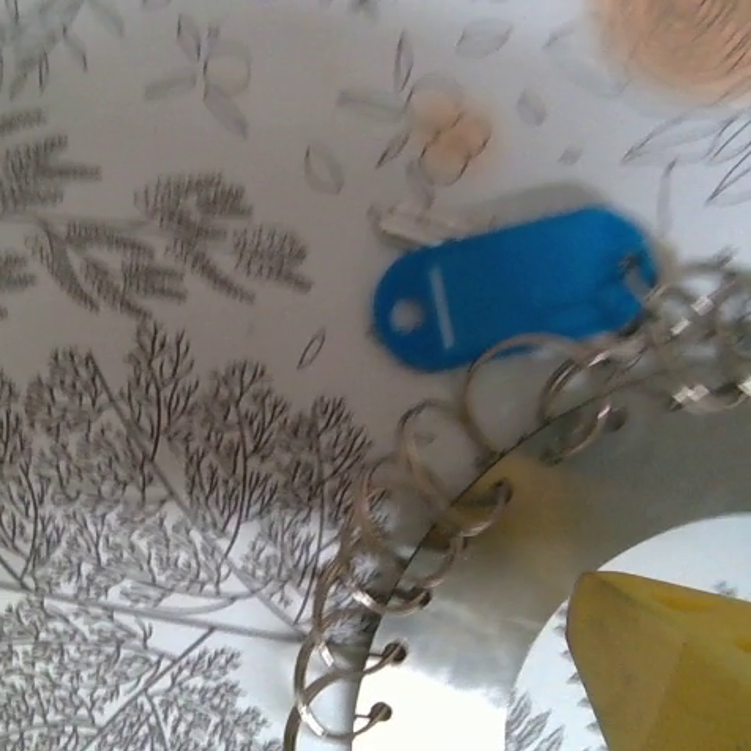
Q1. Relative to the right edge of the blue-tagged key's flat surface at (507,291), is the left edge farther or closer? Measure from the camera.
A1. closer

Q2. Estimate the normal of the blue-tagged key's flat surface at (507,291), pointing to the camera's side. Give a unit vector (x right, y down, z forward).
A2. x=0.18, y=0.13, z=-0.97

